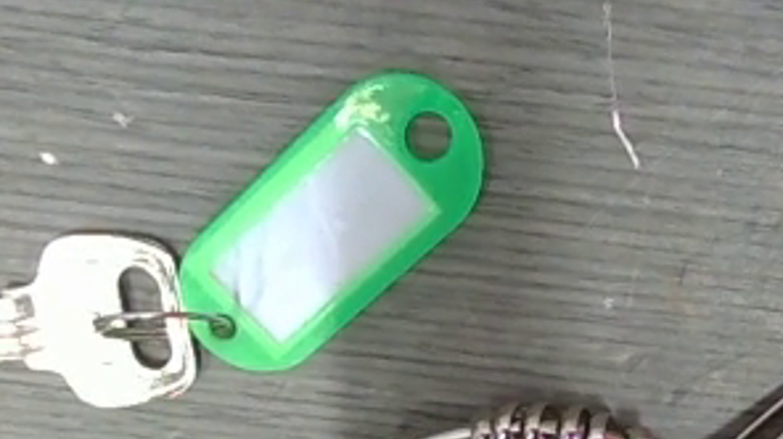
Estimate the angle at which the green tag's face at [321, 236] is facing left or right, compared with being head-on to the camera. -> 9 deg left.
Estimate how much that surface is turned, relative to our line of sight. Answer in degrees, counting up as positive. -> -11
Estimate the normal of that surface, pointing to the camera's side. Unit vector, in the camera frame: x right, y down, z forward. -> x=-0.09, y=0.17, z=-0.98
